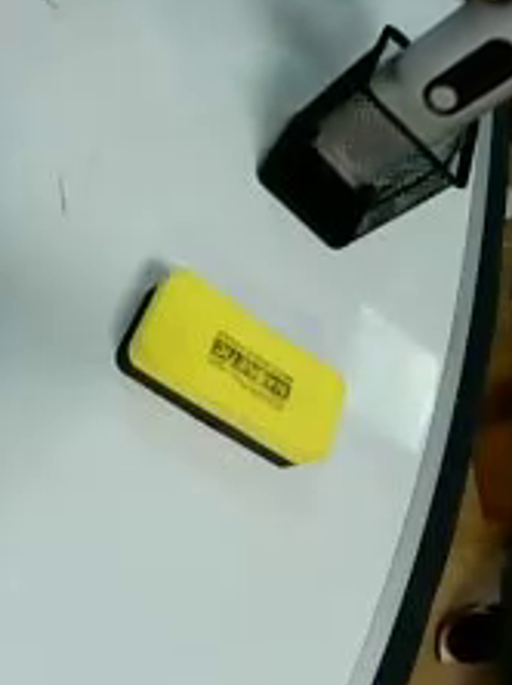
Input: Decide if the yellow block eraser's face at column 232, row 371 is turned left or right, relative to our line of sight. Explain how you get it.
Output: Normal (right, down, forward): (0.49, -0.20, -0.85)
Result: right
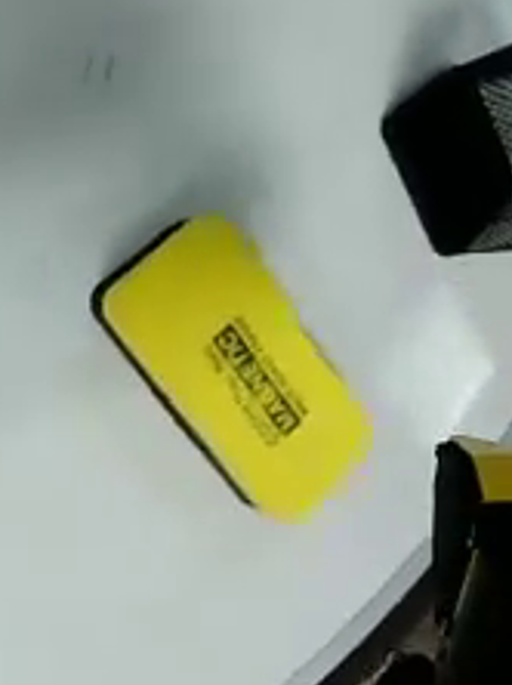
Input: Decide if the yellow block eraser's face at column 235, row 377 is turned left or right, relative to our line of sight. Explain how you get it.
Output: Normal (right, down, forward): (0.44, 0.10, -0.89)
Result: right
